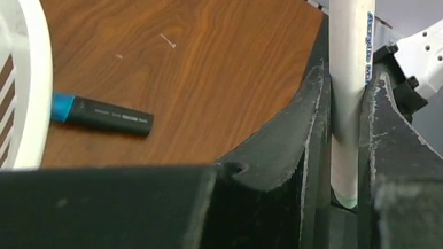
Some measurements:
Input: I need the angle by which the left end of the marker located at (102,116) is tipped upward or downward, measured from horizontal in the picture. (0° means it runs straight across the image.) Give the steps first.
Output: Ends: left (48,104); right (152,126)
Result: Upward by 12°
